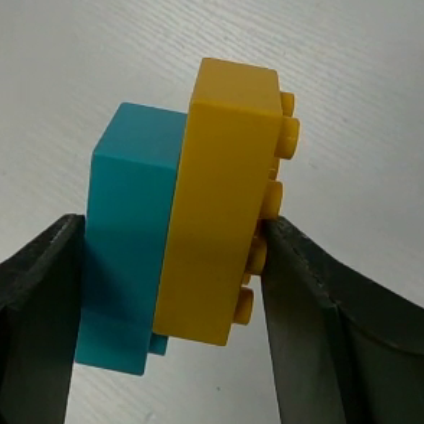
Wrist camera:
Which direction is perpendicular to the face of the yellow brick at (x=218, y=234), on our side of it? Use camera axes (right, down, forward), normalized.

x=-0.05, y=0.49, z=-0.87

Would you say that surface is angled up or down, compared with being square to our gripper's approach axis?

Up.

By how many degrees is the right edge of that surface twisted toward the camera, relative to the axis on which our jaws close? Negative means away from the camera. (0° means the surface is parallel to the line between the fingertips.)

6

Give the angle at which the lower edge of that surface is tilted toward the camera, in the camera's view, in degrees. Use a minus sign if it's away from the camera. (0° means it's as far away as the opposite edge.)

-31

